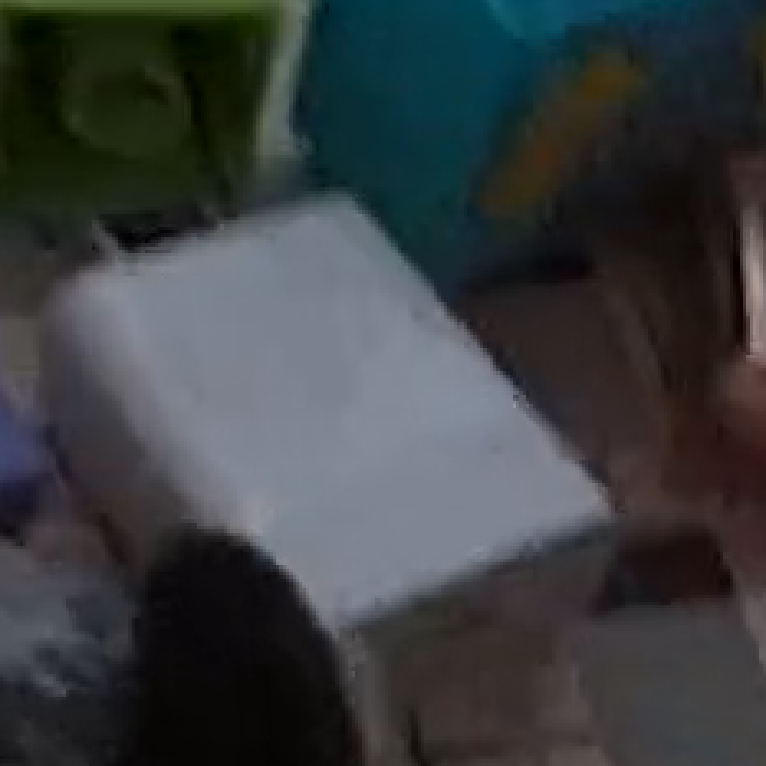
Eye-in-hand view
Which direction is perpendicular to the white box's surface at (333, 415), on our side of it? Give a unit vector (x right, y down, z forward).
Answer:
(0.20, -0.67, -0.72)
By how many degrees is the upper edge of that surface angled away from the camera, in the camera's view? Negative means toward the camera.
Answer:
42
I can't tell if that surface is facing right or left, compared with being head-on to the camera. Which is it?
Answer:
Right.
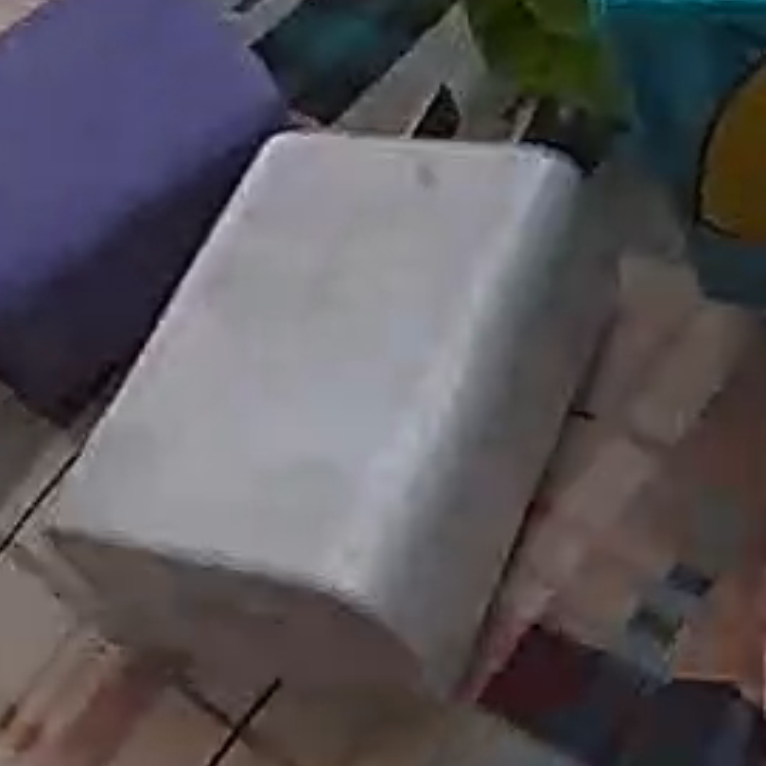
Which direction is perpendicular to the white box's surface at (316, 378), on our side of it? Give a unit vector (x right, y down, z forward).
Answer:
(-0.37, -0.60, -0.71)
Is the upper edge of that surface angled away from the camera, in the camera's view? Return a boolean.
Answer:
True
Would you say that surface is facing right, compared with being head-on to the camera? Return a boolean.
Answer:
False
